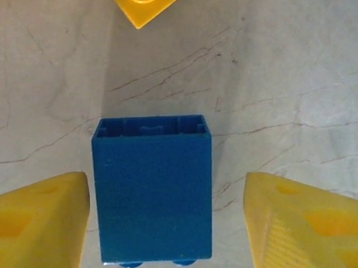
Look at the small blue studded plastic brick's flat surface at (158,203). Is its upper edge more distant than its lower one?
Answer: Nope.
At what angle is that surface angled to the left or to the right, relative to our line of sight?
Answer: 0 deg.
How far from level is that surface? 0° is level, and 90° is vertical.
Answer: 2 deg.
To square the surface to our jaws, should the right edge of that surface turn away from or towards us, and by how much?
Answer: Turn it towards us by 1 deg.
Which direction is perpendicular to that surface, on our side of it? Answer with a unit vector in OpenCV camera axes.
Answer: x=0.06, y=0.36, z=-0.93
